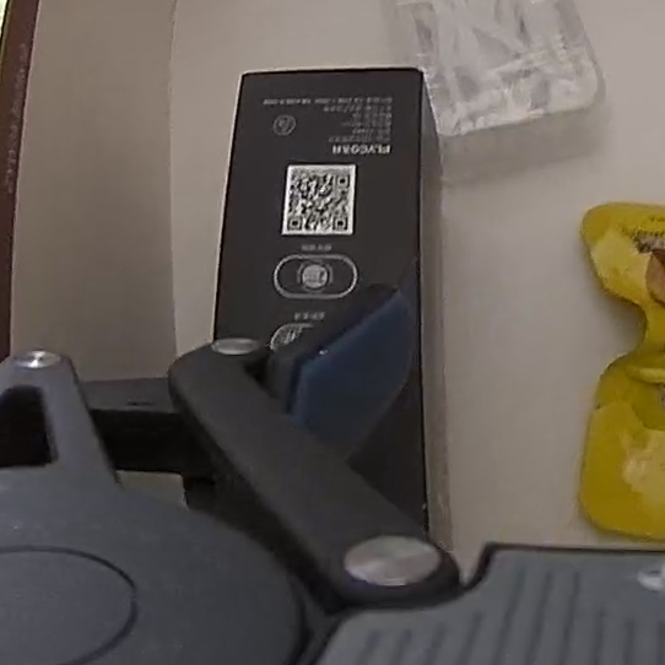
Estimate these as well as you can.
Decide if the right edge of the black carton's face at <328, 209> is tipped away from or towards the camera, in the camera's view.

Towards the camera.

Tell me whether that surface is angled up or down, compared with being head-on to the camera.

Up.

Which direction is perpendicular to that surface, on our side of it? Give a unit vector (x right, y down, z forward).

[-0.14, -0.30, -0.94]

